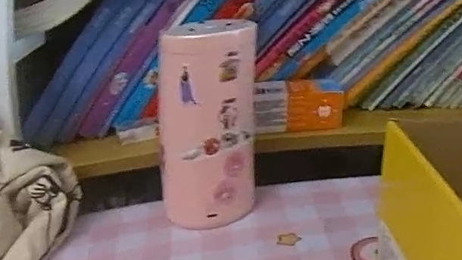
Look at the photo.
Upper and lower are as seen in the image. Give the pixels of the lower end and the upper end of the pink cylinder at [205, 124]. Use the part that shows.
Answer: [208, 229] and [210, 20]
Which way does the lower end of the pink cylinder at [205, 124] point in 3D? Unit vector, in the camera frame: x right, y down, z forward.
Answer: [0.03, 0.95, 0.30]
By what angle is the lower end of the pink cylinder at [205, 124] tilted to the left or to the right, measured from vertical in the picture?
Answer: 0°
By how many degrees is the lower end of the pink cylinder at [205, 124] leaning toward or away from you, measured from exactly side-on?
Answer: 17° away
